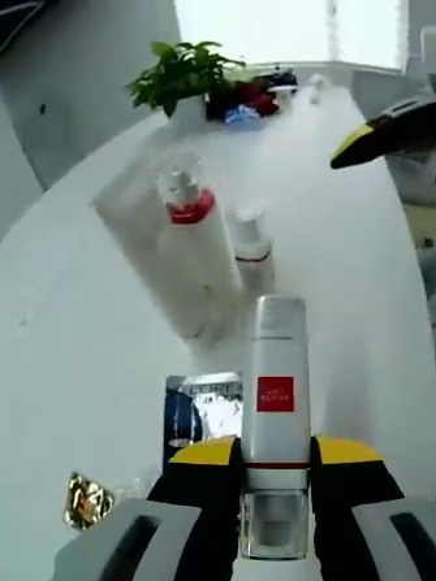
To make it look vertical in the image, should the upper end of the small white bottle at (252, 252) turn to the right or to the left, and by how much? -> Turn it to the right by 13°.
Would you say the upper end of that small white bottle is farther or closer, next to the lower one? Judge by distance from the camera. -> Closer.
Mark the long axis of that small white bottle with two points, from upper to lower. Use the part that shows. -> (243, 210) and (262, 295)
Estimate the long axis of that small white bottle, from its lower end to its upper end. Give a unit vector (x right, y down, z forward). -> (-0.27, -0.74, -0.61)
